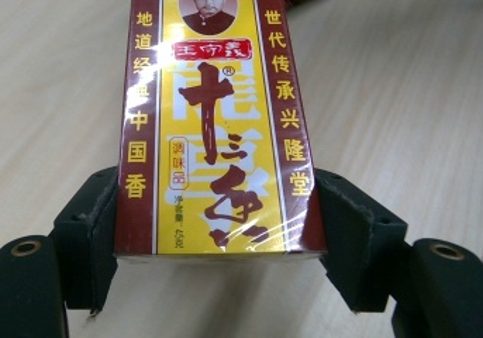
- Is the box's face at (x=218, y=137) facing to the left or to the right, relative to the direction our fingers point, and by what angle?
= 3 degrees left.
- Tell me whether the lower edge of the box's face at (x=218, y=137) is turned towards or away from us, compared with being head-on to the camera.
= Towards.
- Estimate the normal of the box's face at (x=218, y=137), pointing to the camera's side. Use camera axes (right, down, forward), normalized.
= [0.13, -0.32, -0.94]
